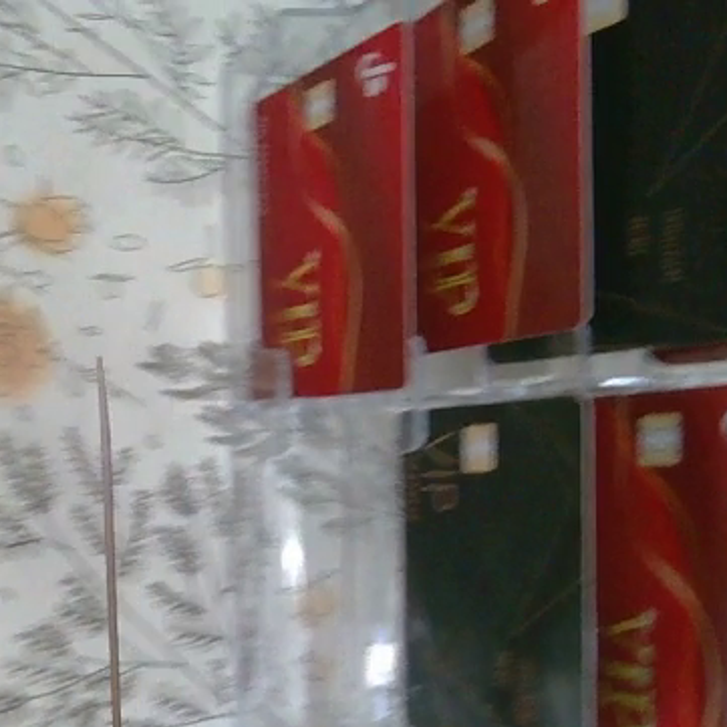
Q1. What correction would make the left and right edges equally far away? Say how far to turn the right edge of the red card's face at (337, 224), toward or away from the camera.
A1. Turn it 49° away from the camera

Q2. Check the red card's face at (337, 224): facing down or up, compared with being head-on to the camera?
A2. Up

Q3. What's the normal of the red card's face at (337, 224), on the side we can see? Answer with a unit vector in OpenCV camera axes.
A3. (-0.71, -0.07, -0.70)

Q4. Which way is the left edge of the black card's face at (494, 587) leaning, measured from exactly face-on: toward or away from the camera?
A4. Away from the camera

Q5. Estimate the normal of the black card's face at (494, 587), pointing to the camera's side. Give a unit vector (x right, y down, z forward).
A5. (-0.80, -0.05, -0.60)

